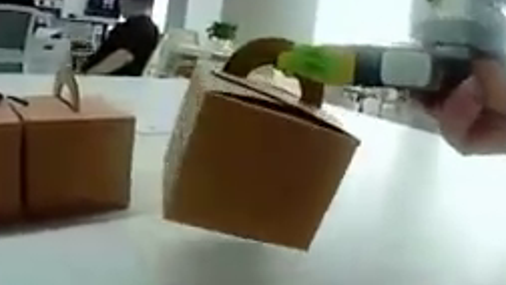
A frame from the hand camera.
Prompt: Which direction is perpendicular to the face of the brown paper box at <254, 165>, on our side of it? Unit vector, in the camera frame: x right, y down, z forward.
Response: [0.17, 0.28, -0.94]

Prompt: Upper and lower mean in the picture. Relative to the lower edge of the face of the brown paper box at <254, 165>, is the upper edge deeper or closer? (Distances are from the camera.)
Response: closer

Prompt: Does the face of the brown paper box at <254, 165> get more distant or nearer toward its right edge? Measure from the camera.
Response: more distant

